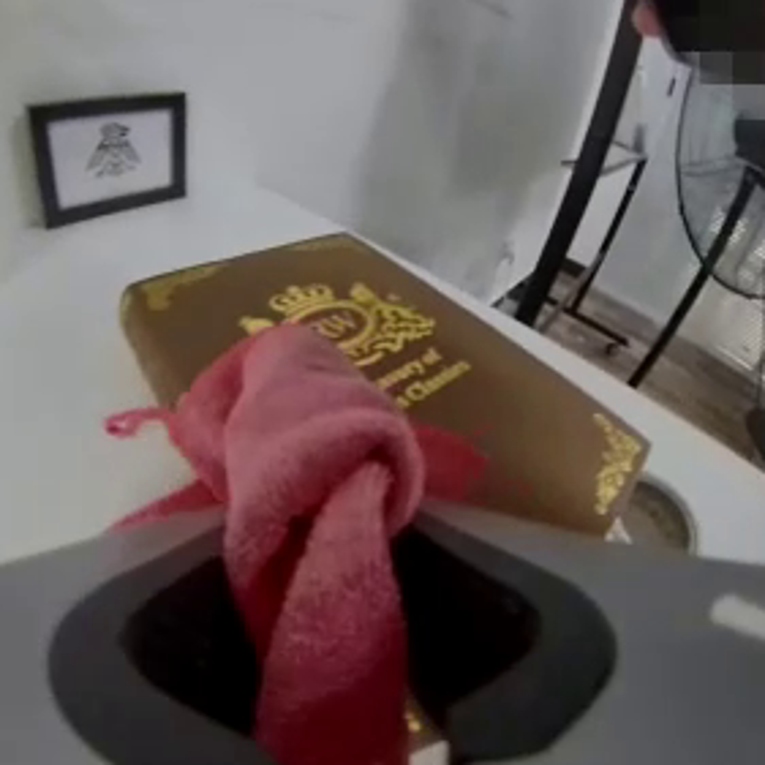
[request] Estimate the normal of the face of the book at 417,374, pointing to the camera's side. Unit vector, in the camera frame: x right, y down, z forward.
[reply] (0.21, -0.68, -0.70)
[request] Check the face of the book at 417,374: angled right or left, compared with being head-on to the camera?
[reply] right
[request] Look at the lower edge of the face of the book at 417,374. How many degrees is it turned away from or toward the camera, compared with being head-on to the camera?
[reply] 46° toward
